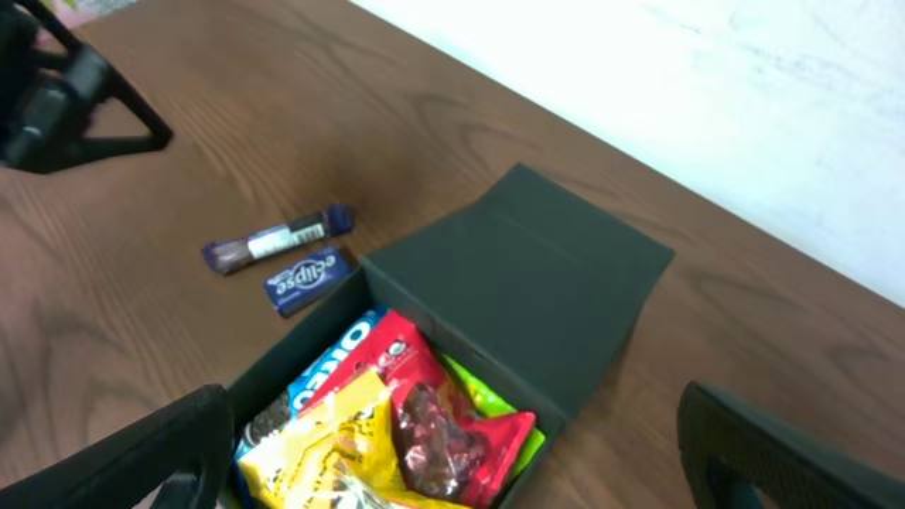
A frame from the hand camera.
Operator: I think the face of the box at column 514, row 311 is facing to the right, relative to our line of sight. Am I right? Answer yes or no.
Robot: Yes
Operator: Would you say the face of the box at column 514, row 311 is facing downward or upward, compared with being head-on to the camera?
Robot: Upward
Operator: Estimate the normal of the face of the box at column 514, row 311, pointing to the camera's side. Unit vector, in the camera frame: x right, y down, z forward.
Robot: (0.29, -0.77, -0.57)
